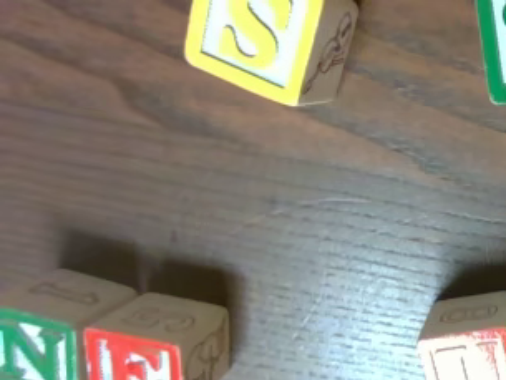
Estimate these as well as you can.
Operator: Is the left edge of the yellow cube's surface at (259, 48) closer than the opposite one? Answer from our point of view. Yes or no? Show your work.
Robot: Normal (right, down, forward): [-0.45, 0.21, -0.87]
Result: No.
